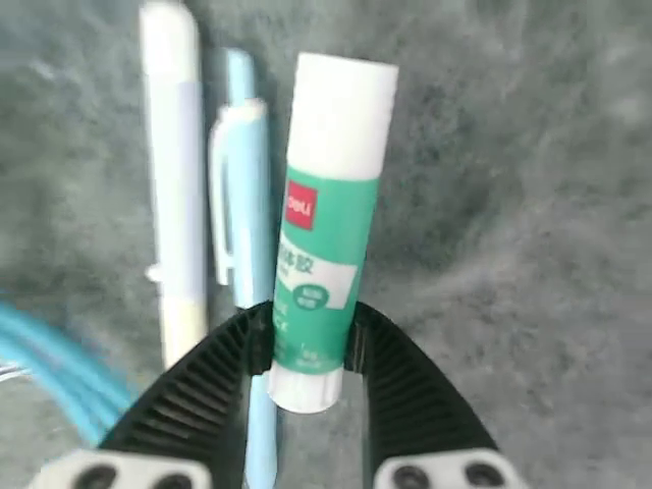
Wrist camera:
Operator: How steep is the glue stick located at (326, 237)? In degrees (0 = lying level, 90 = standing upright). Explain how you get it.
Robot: Ends: upper (350, 59); lower (302, 413)
Axis, lower to upper (right, down, forward): [0.12, -0.89, -0.44]
Up: [-0.06, 0.37, -0.93]
Result: 4°
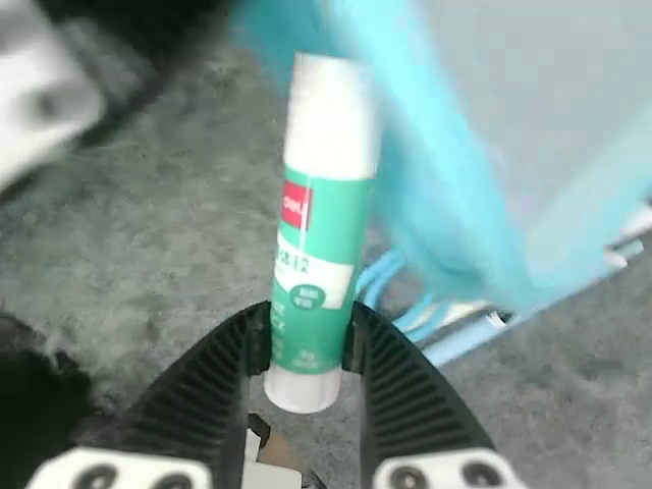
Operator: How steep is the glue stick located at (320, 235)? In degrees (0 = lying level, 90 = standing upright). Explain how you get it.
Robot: Ends: upper (341, 55); lower (299, 413)
Axis, lower to upper (right, down, forward): [0.12, -0.96, -0.25]
Up: [-0.01, 0.33, -0.94]
Result: 5°
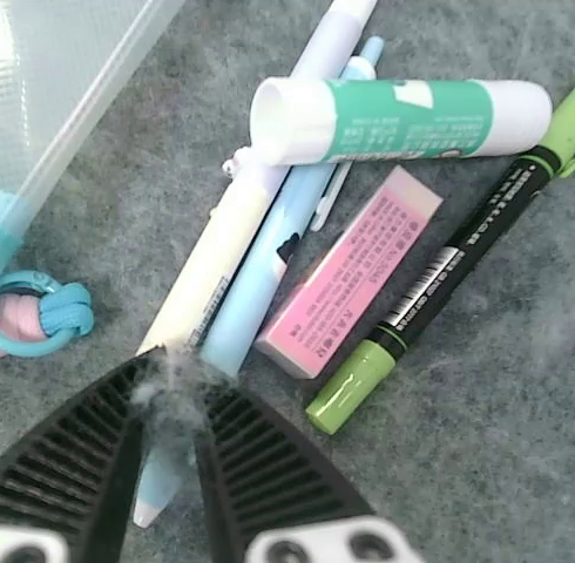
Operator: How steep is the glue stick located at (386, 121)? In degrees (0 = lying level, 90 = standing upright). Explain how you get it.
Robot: Ends: right (550, 119); left (245, 124)
Axis, left to right (right, down, forward): [0.89, -0.11, 0.44]
Up: [0.26, -0.13, -0.96]
Result: 10°
